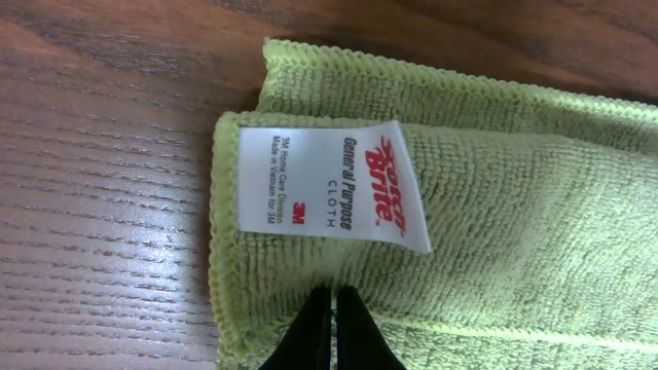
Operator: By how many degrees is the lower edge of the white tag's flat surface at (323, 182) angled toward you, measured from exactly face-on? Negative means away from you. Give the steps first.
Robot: Normal (right, down, forward): (0.07, 0.05, -1.00)
Result: -3
